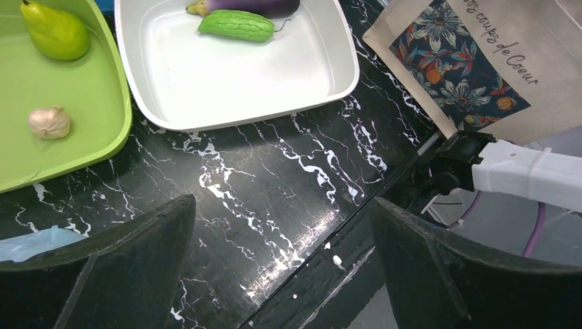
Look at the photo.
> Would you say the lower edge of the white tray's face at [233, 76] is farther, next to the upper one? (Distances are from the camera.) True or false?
False.
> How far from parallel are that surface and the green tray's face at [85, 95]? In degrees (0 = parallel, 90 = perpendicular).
1°.
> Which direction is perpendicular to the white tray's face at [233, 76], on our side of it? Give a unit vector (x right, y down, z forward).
x=0.22, y=-0.23, z=-0.95
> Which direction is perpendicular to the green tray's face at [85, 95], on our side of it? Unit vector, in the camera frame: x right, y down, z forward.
x=0.22, y=-0.24, z=-0.95
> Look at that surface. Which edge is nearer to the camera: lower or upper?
The lower edge.
